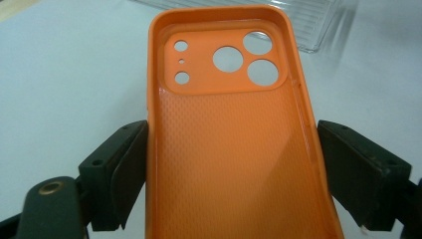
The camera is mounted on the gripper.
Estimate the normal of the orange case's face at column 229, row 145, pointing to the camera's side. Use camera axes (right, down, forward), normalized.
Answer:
[0.01, -0.31, -0.95]
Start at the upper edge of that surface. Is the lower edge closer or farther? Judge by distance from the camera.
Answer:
Closer.
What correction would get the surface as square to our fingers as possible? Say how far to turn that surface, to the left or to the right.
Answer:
Turn it 1° left.
